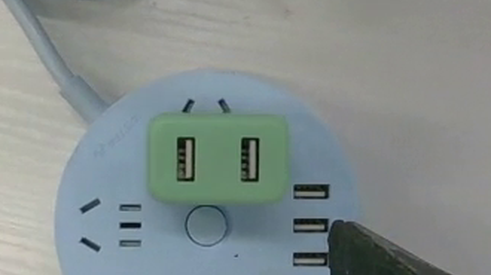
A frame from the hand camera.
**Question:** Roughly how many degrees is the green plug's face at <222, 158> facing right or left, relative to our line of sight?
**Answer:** 5° right

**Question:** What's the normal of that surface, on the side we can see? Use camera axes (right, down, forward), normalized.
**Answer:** (0.13, -0.01, -0.99)

